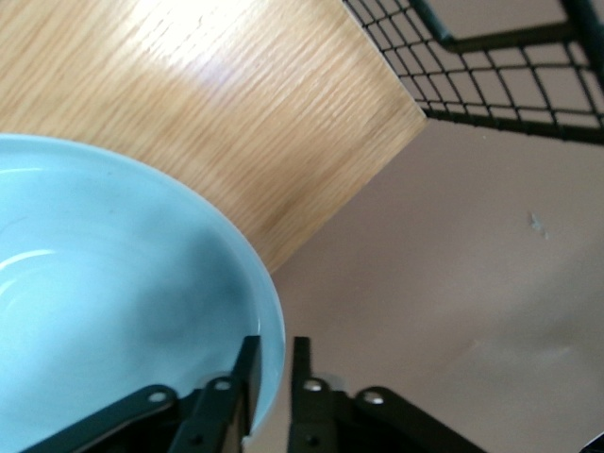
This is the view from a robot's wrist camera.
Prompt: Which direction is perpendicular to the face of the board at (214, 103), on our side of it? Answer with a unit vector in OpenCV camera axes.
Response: x=0.16, y=0.36, z=-0.92

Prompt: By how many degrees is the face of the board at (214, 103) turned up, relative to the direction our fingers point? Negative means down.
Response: -15

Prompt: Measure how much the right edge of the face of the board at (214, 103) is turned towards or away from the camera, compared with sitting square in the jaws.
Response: 9 deg away

